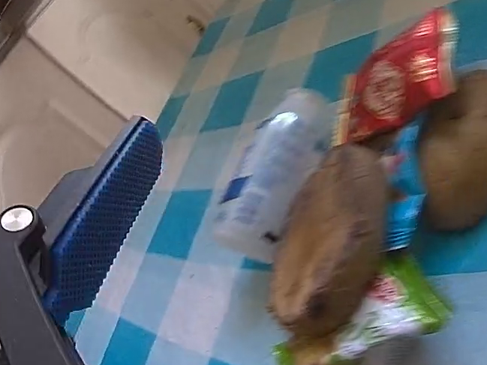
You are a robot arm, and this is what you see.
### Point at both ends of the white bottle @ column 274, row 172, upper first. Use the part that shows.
column 316, row 93 and column 231, row 249

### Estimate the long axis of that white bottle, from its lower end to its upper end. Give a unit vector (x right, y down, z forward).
x=0.47, y=-0.81, z=0.34

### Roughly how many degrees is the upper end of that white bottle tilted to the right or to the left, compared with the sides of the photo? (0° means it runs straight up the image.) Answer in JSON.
{"direction": "right", "degrees": 29}

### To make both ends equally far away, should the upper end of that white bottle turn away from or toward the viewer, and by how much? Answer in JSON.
{"turn": "toward", "degrees": 24}

